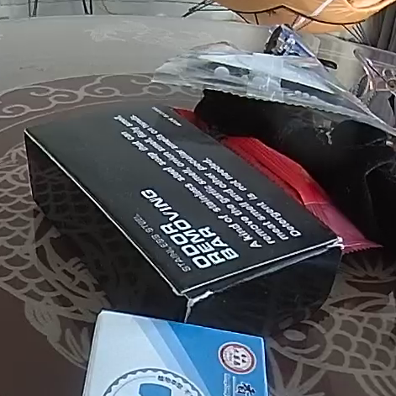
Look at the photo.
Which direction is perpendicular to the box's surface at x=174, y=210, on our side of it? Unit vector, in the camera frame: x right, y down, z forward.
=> [0.14, -0.83, -0.54]
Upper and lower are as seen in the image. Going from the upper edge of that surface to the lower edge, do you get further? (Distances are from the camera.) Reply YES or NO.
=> NO
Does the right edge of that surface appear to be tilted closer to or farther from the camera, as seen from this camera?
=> farther
